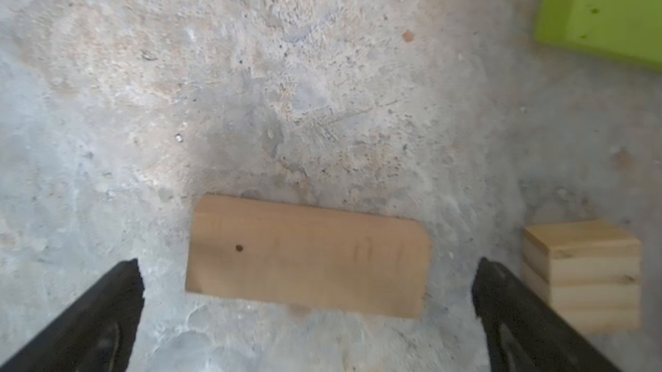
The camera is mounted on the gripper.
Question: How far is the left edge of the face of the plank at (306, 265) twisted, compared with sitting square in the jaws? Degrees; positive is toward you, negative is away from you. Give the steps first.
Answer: Normal (right, down, forward): (0.09, 0.36, -0.93)
Line between the fingertips: (1.00, -0.02, 0.08)
Result: 0

